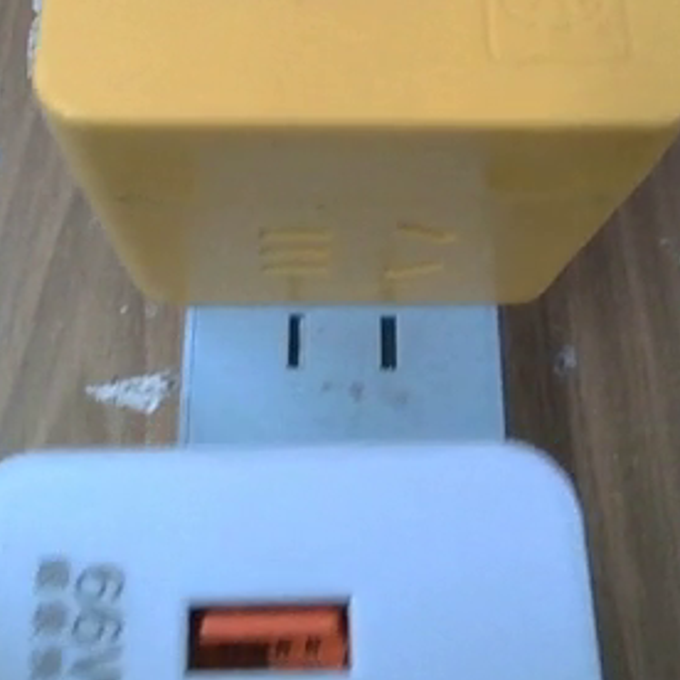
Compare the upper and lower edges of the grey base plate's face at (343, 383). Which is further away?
Upper
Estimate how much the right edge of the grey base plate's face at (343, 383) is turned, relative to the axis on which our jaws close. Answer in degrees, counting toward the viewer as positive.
-3
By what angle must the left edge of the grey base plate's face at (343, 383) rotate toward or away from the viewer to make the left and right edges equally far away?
Turn it 3 degrees away from the viewer
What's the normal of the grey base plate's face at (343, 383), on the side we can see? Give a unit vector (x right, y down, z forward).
(0.05, -0.24, -0.97)
